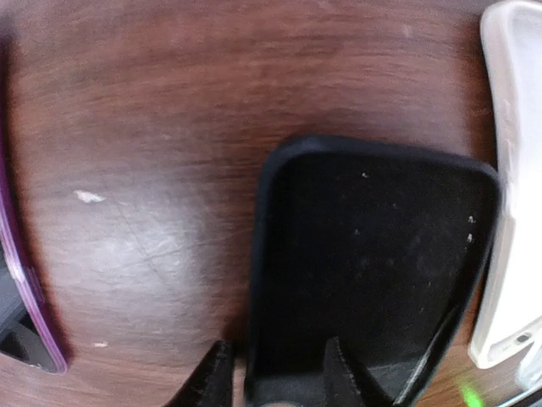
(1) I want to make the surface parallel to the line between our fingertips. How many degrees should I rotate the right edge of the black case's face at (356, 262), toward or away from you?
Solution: turn it toward me by 3 deg
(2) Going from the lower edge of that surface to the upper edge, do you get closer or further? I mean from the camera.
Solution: closer
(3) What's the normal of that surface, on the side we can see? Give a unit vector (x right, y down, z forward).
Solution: x=0.03, y=0.30, z=-0.95
